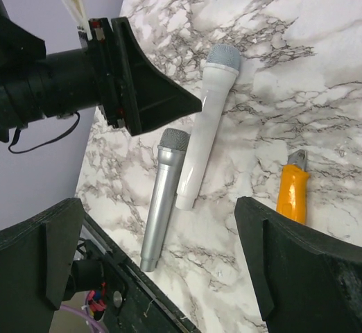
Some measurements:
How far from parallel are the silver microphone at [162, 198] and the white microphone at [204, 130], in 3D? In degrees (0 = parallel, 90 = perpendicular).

3°

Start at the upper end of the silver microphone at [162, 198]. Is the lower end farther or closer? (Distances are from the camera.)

farther

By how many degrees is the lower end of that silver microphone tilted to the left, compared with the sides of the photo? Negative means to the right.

12

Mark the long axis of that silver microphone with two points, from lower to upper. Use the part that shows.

[147, 271] and [176, 129]

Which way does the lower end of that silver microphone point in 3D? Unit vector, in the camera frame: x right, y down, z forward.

(-0.21, 0.96, 0.17)

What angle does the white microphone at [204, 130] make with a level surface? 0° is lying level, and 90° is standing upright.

3°

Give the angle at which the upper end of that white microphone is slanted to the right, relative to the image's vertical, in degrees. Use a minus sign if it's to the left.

16

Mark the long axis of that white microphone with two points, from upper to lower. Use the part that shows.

[228, 45] and [182, 209]

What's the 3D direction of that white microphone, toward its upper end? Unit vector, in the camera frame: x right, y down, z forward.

(0.26, -0.95, -0.17)

